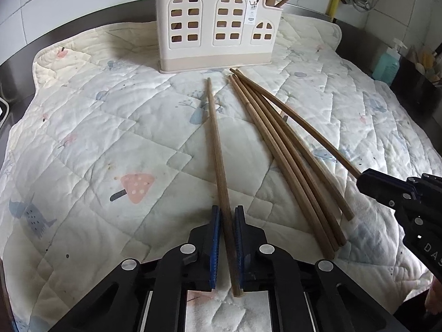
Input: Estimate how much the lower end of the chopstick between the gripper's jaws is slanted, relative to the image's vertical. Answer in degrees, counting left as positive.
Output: -8
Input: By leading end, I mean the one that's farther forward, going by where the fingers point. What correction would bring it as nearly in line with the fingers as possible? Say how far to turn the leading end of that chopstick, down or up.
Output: turn it down by 37 degrees
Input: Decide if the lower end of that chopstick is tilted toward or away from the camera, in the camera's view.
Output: toward the camera
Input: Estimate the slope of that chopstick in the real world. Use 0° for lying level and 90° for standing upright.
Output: 1 degree
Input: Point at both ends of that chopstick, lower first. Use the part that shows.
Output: (238, 296) and (208, 77)
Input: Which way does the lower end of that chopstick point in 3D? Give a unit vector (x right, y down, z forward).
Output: [0.11, 0.80, -0.59]
